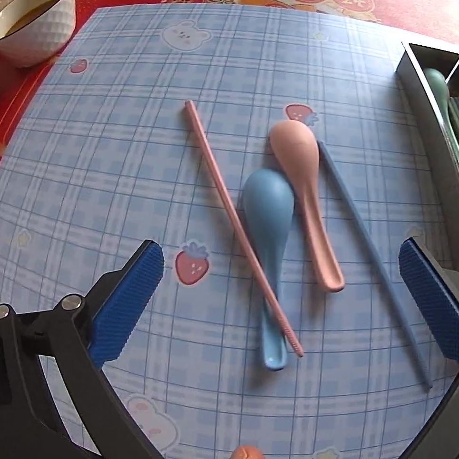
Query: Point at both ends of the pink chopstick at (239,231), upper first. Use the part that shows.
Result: (187,100) and (301,357)
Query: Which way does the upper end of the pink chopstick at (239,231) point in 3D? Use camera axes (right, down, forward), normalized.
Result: (-0.36, -0.88, 0.31)
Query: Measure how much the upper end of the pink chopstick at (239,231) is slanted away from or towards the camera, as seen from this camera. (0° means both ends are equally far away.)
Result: 22 degrees away
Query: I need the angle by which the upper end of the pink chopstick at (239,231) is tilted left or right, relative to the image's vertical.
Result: 24 degrees left
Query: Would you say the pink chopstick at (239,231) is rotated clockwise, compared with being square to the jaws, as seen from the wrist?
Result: no
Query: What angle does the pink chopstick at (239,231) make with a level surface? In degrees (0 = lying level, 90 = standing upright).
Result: 1 degree
